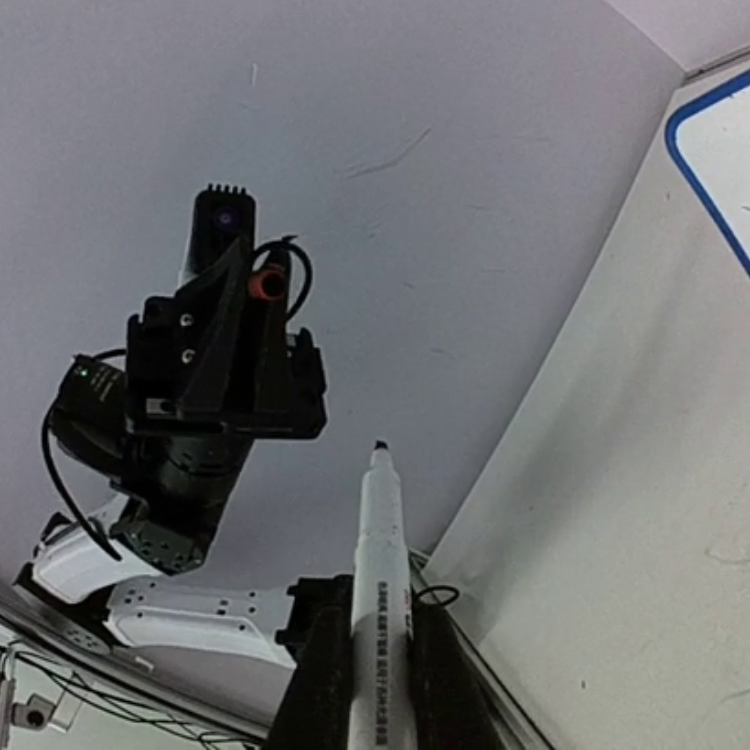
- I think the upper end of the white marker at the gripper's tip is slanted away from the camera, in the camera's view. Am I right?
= Yes
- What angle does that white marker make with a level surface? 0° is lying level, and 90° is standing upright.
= 0°
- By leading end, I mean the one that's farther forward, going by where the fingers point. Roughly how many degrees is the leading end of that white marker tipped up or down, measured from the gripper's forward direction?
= 5° down
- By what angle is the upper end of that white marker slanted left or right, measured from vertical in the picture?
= 0°
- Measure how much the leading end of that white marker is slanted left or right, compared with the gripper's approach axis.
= 0°
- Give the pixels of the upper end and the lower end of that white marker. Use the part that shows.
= (381, 441) and (381, 749)
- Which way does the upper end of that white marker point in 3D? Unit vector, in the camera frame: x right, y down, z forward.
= (0.01, -0.45, 0.89)
